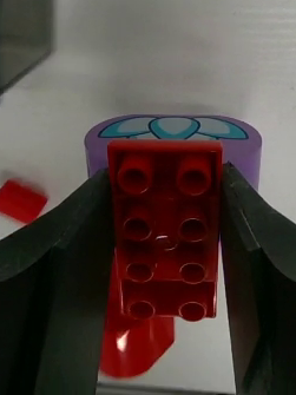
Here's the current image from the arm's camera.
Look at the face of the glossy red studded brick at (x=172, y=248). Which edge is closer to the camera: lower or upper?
Upper.
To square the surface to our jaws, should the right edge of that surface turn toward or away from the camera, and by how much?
Turn it 1 degree away from the camera.
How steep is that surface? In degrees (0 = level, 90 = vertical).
4 degrees.
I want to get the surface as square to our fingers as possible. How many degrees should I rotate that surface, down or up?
Turn it 31 degrees down.
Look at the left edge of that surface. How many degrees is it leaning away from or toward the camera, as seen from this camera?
3 degrees away.
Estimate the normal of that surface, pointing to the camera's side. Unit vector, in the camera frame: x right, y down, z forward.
(-0.09, 0.49, -0.87)
